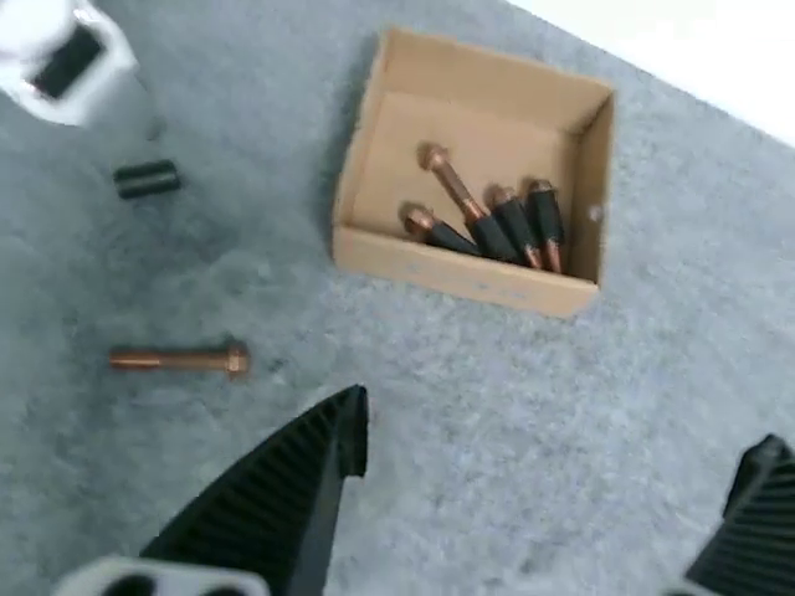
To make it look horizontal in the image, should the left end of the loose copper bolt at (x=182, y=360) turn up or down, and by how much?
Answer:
Turn it down by 1 degree
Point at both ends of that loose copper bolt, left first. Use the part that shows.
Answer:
(x=109, y=359) and (x=248, y=361)
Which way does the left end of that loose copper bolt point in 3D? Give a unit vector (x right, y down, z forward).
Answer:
x=-1.00, y=-0.03, z=-0.06
